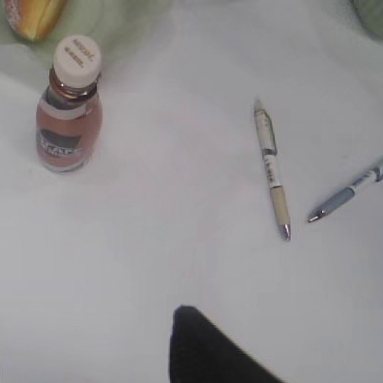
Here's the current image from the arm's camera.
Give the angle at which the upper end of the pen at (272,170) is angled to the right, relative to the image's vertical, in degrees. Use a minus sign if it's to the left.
-11
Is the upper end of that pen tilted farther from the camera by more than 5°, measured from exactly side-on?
Yes.
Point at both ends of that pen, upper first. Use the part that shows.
(258,98) and (287,241)
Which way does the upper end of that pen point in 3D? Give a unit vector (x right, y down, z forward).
x=-0.14, y=-0.94, z=0.31
